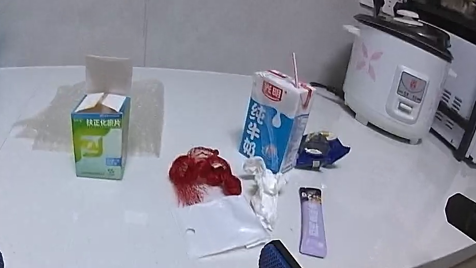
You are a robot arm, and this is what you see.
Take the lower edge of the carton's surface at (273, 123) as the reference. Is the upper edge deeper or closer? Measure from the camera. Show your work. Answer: Normal (right, down, forward): x=-0.65, y=0.21, z=-0.73
Result: closer
